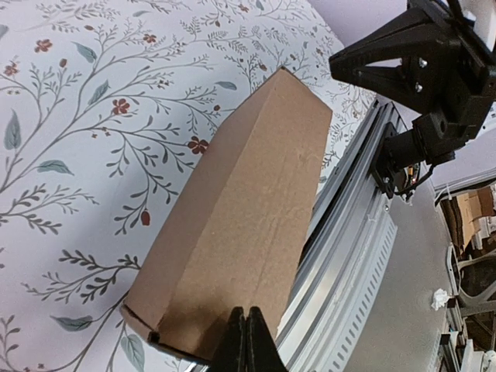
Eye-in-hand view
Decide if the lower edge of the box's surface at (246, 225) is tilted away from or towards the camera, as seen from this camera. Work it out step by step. Normal (right, down, forward): (0.50, -0.32, -0.80)
Result: towards
